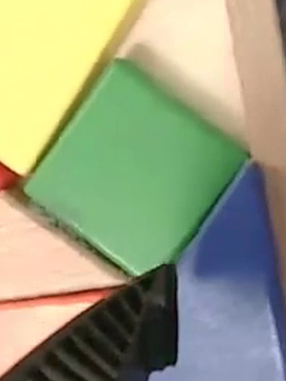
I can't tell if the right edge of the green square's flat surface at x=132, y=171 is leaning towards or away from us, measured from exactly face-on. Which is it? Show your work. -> Normal (right, down, forward): x=-0.26, y=0.18, z=-0.95
Result: Towards us.
